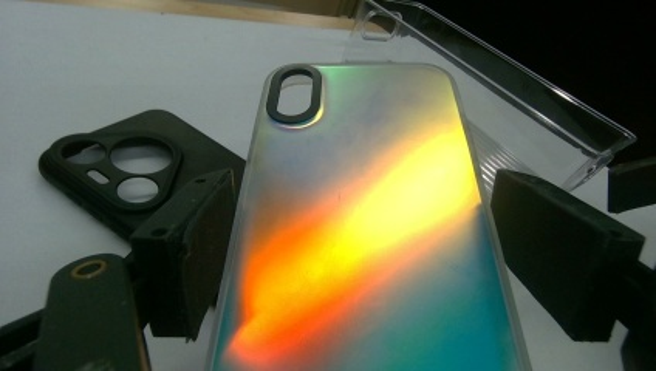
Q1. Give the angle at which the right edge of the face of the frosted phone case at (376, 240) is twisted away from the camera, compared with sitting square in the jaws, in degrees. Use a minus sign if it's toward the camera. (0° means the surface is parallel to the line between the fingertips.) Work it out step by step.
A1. Normal (right, down, forward): x=-0.05, y=-0.52, z=-0.86
Line between the fingertips: x=1.00, y=0.01, z=0.00
Result: -3

